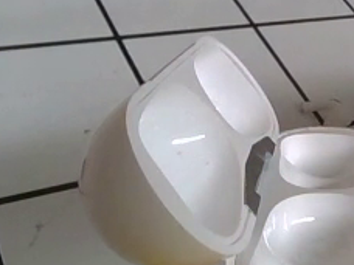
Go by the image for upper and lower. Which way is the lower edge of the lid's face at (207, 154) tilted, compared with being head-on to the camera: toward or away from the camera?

toward the camera

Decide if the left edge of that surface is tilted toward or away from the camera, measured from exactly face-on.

toward the camera

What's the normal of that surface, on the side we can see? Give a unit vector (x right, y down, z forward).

(0.70, -0.56, -0.44)

